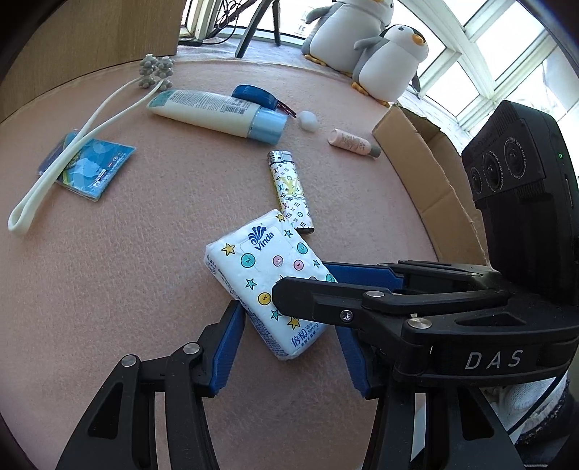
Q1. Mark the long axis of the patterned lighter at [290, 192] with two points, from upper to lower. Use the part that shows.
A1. [276, 149] and [303, 235]

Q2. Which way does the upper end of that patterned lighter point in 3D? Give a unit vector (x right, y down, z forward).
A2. (-0.26, -0.90, 0.36)

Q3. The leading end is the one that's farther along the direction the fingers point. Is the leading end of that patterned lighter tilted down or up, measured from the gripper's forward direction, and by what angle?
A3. Up by 56°

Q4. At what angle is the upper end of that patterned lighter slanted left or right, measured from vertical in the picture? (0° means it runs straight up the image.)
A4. Left by 18°

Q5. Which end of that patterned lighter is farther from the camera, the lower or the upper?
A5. Upper

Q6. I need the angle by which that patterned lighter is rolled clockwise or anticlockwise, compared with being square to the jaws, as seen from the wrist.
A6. Anticlockwise by 18°

